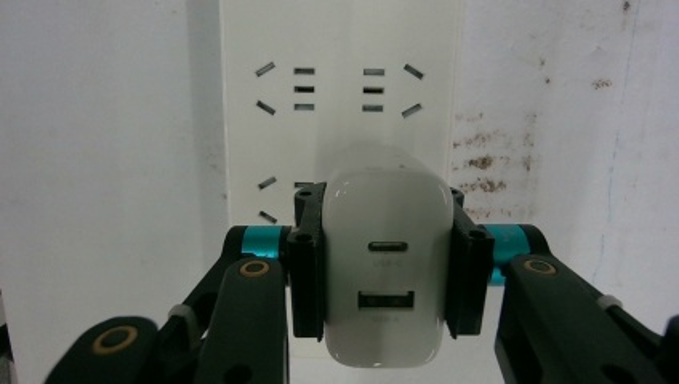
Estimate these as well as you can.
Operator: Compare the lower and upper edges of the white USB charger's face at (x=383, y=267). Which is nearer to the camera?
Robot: upper
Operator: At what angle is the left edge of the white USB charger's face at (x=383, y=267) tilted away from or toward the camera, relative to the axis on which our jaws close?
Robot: 0°
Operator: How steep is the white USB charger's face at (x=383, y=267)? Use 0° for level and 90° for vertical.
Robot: 3°
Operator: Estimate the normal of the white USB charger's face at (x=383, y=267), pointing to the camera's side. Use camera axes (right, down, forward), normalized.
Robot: (0.00, 0.22, -0.97)
